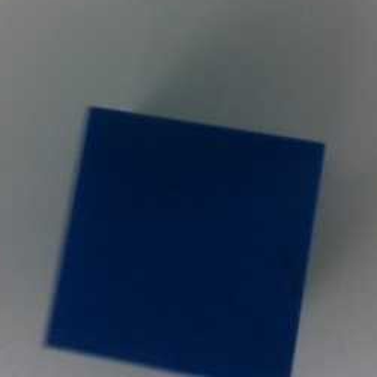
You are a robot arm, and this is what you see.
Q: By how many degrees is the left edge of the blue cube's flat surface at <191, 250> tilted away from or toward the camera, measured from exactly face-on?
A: 1 degree away.
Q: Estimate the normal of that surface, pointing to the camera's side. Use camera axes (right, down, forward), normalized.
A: x=-0.02, y=-0.03, z=-1.00
